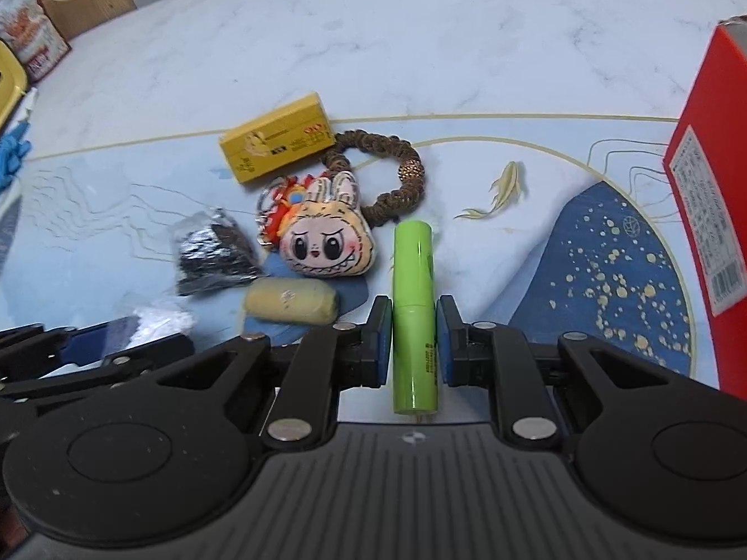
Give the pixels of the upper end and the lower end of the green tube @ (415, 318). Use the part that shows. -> (415, 220) and (414, 415)
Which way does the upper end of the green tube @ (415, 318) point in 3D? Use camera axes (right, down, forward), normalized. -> (0.05, -0.91, 0.42)
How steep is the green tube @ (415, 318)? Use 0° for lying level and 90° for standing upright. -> 3°
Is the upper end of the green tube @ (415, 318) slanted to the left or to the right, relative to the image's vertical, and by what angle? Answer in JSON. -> {"direction": "none", "degrees": 0}
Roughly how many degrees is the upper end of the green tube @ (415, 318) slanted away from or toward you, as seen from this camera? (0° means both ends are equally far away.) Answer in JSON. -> {"direction": "away", "degrees": 21}
